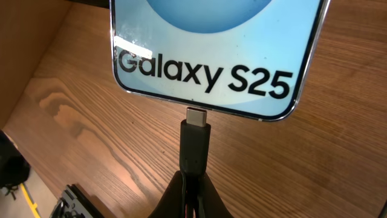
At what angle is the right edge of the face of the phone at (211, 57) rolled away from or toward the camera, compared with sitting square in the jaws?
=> 15 deg toward the camera
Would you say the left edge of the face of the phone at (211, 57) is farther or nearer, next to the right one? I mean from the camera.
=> farther
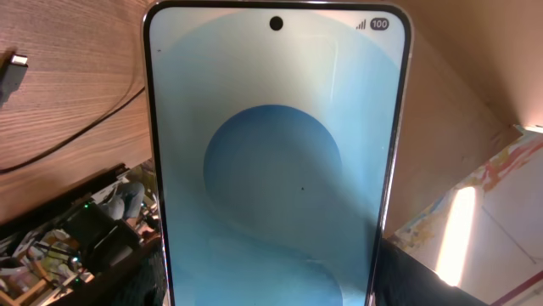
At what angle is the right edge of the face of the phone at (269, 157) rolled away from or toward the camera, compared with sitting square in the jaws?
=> 0 deg
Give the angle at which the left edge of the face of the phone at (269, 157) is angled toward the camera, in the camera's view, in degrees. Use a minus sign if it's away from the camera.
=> 0
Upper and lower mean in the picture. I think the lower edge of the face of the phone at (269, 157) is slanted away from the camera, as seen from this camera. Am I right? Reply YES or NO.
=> YES
